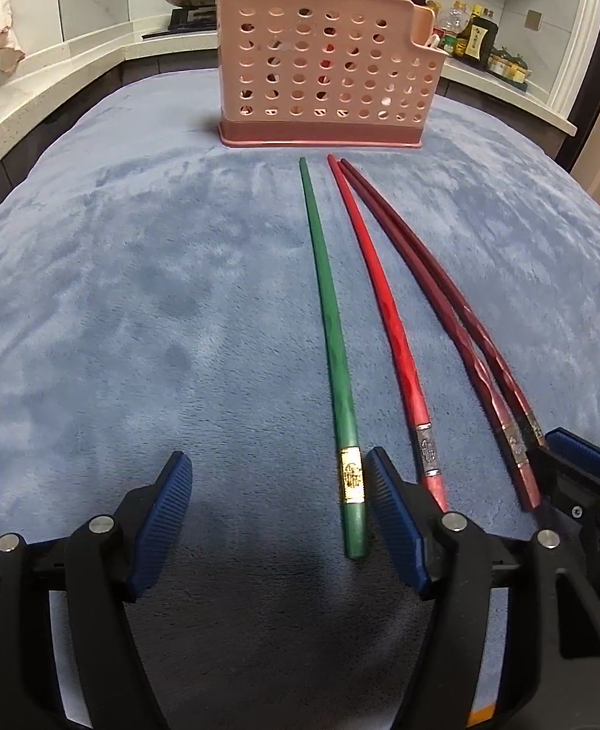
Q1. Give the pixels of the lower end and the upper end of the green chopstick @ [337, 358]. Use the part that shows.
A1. [357, 559] and [302, 158]

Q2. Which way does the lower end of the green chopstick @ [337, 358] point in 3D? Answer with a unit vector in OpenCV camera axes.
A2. x=0.07, y=0.88, z=-0.48

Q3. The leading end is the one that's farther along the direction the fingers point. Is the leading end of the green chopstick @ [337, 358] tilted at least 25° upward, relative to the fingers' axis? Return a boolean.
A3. True

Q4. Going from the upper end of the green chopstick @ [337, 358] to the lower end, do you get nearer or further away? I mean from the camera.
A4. Nearer.

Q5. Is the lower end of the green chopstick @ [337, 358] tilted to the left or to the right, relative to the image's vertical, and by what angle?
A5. 8° to the right.

